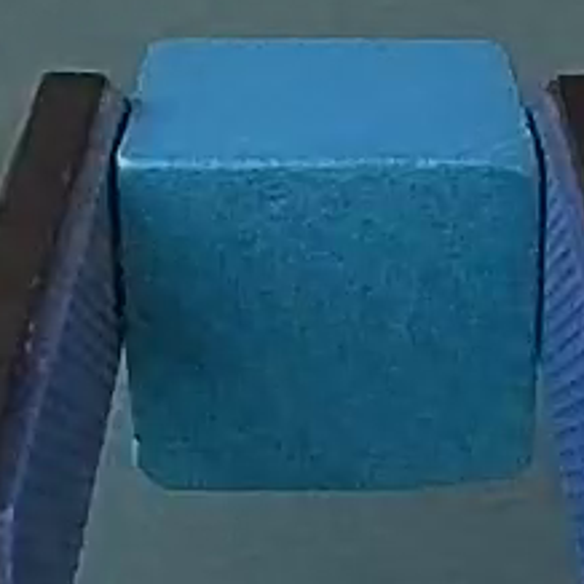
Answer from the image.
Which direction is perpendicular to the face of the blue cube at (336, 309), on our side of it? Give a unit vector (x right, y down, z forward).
(0.04, 0.60, -0.80)
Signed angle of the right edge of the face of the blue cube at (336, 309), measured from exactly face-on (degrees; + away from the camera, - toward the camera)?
4
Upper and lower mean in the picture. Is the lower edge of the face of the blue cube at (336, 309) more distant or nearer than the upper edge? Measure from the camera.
More distant
